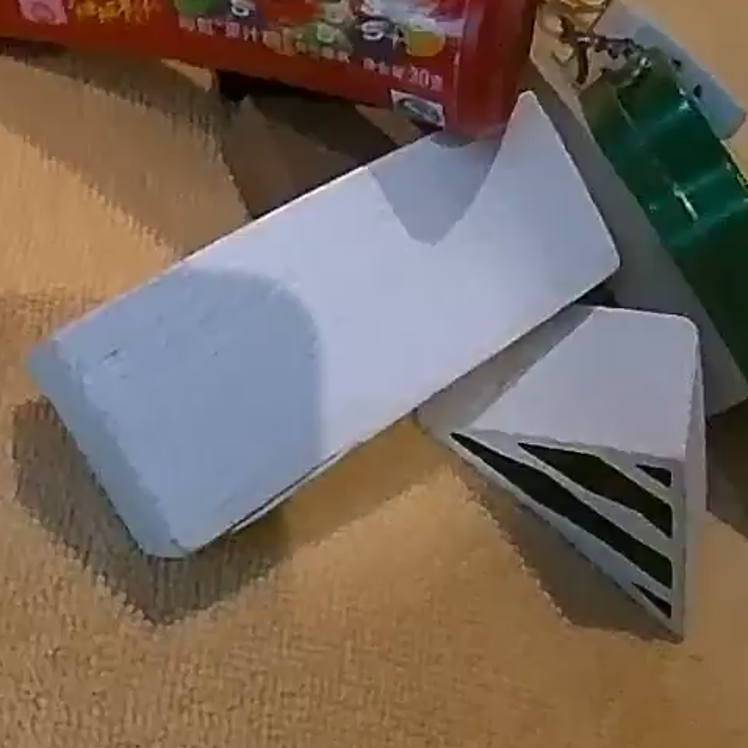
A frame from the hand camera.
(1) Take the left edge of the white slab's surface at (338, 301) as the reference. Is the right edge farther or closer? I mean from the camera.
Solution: Farther
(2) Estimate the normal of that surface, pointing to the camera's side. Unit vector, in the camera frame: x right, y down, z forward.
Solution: (0.58, -0.14, -0.80)
